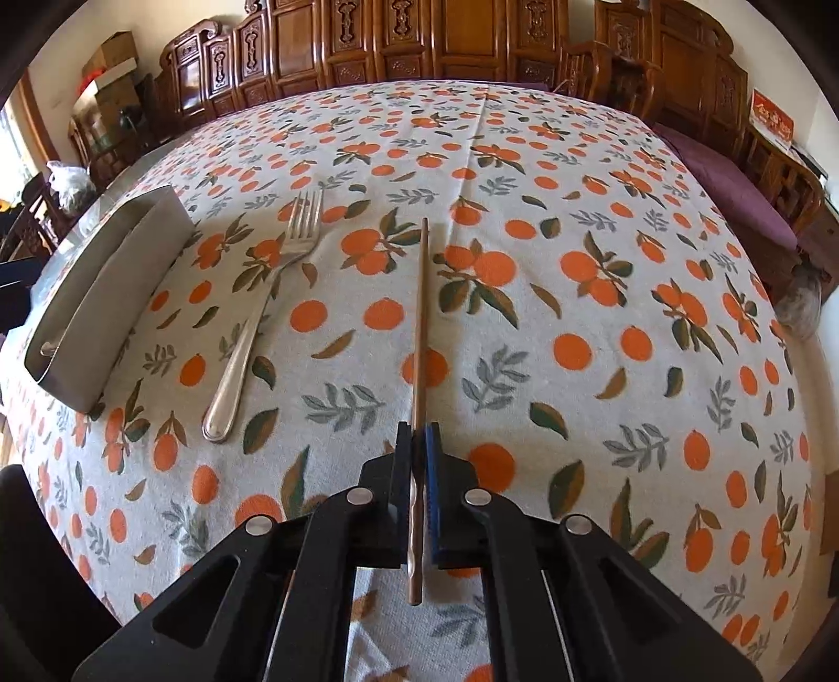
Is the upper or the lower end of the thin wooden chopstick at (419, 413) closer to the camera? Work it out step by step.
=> Ends: upper (424, 218); lower (414, 605)
Axis, lower to upper (right, down, forward): (0.02, -0.81, 0.58)
Result: lower
